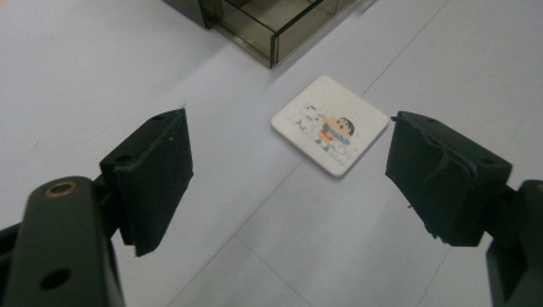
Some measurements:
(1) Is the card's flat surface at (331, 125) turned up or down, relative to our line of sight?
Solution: up
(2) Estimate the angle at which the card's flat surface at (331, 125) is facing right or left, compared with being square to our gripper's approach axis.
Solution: 3° left
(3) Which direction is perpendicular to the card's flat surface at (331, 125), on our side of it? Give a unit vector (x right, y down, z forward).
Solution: (-0.04, -0.45, -0.89)
